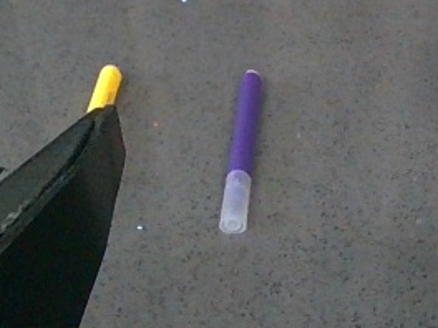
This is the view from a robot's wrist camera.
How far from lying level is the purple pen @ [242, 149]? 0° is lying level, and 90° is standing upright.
1 degree.
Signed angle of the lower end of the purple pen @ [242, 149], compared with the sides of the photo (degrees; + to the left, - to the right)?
8
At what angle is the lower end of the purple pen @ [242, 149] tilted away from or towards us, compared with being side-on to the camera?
Towards by 45 degrees.
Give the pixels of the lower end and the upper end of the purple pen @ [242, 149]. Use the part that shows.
[230, 233] and [253, 70]
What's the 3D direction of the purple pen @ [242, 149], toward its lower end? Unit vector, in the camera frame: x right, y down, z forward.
[-0.12, 0.72, -0.68]
